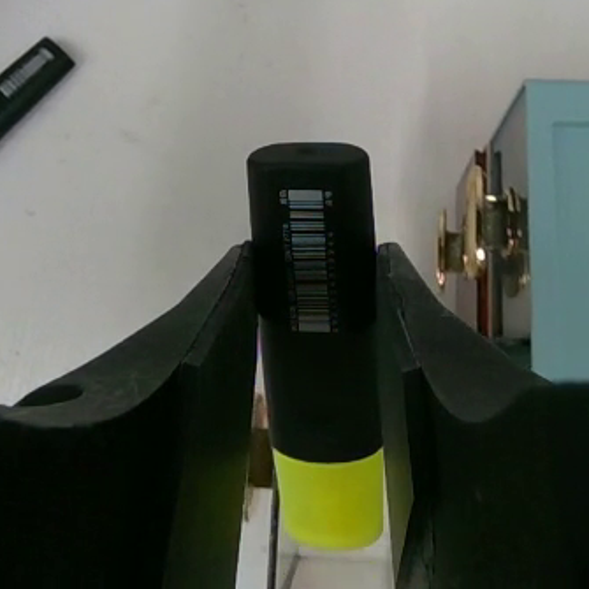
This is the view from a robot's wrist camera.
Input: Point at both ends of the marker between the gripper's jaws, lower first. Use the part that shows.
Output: [335, 549] and [304, 143]
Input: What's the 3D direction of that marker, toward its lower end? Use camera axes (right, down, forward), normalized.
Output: x=0.08, y=0.85, z=0.52
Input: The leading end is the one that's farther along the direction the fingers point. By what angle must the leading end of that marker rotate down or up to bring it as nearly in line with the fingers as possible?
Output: Turn it 62 degrees down.
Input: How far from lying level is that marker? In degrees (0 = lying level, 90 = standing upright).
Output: 37 degrees.
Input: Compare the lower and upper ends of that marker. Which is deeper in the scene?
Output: The lower end.
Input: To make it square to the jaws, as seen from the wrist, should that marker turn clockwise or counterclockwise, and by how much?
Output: Turn it 2 degrees clockwise.
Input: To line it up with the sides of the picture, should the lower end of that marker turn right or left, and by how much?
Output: Turn it 4 degrees left.
